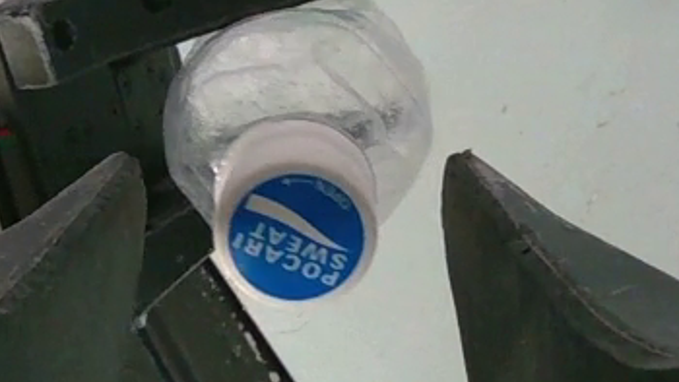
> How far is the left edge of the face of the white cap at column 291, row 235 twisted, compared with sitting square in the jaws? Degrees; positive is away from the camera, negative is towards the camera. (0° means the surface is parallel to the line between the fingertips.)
5
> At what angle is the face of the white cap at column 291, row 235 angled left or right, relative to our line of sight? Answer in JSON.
{"direction": "left", "degrees": 6}
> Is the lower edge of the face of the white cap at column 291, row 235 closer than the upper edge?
nope
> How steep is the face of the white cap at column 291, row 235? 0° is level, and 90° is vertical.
40 deg
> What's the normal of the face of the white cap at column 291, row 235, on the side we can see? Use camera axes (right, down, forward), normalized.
x=-0.04, y=0.39, z=-0.92
